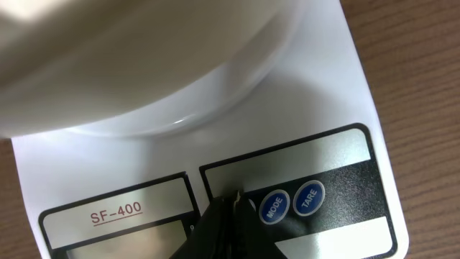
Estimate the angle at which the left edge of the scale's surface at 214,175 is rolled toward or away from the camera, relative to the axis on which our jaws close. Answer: 4 deg away.
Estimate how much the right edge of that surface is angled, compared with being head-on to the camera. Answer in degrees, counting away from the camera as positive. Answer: -8
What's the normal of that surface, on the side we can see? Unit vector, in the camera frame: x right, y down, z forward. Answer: x=-0.07, y=0.03, z=-1.00
